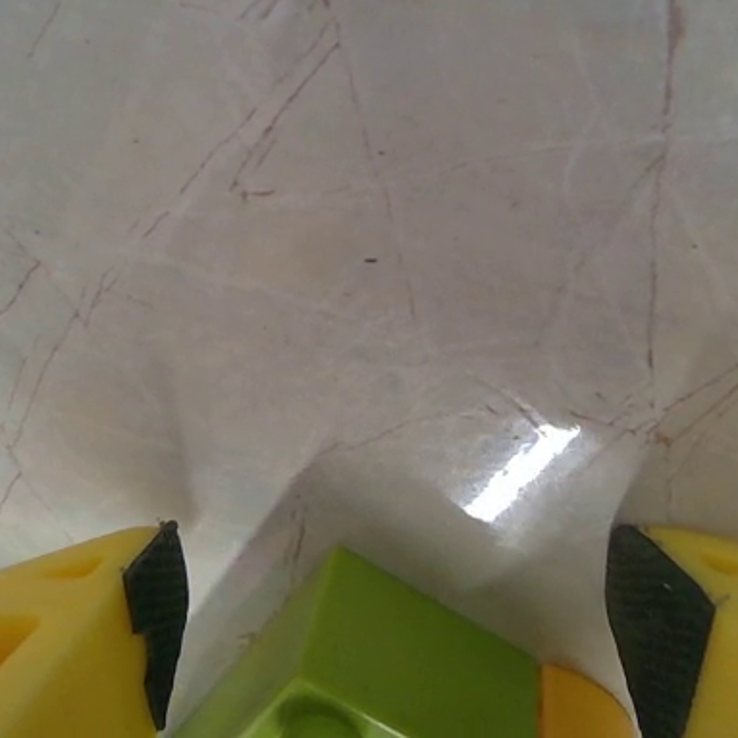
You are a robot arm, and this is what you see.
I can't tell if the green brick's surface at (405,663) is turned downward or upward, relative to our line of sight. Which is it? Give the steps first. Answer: Normal (right, down, forward): [0.48, -0.67, -0.57]
Result: Up
